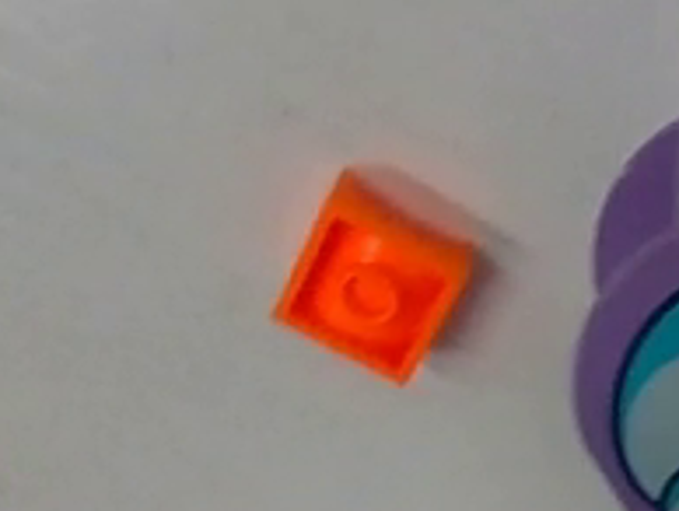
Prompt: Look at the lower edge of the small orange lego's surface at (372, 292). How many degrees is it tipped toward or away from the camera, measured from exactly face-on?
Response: Away by 17 degrees

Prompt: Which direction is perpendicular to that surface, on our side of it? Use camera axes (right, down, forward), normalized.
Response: x=-0.18, y=0.26, z=-0.95

